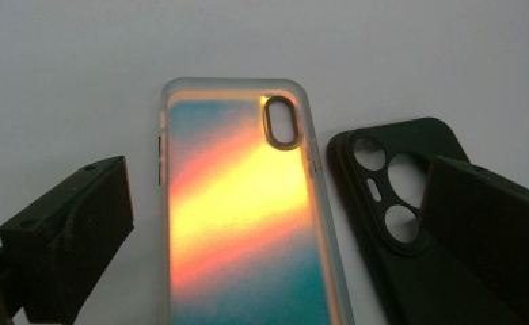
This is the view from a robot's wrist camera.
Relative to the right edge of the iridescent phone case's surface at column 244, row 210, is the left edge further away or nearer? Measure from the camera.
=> nearer
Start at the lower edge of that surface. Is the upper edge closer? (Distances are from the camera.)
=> nope
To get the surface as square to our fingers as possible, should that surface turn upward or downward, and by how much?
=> turn it down by 42°
